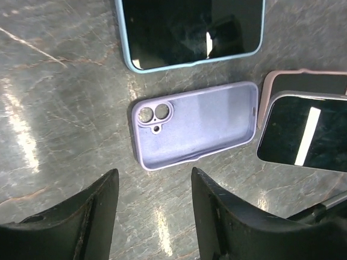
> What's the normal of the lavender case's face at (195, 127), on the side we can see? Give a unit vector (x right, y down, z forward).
[0.42, 0.26, -0.87]
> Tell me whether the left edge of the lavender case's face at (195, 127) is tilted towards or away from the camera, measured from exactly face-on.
towards the camera
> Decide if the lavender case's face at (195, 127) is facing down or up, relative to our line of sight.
down
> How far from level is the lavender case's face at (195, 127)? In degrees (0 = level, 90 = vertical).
1°
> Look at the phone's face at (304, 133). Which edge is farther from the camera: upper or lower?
the lower edge
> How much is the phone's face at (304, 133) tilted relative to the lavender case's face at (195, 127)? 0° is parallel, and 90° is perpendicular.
38°
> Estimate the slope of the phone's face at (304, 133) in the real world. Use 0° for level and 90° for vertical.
38°
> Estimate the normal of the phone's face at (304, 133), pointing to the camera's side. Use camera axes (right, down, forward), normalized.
[-0.17, 0.51, -0.84]
